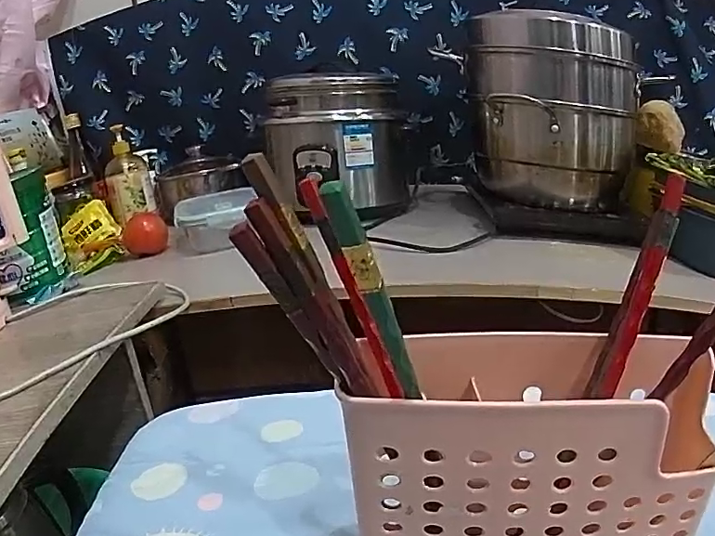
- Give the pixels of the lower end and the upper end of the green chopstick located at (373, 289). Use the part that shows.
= (415, 399) and (328, 181)
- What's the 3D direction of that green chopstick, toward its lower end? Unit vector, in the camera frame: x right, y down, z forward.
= x=0.30, y=0.76, z=0.58
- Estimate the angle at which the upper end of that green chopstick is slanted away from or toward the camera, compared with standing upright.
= 20 degrees toward
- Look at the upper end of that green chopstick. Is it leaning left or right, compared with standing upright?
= Left
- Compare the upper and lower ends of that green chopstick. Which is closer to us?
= Upper
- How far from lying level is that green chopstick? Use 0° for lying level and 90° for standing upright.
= 67 degrees
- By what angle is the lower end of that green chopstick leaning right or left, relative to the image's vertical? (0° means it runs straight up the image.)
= 22 degrees right
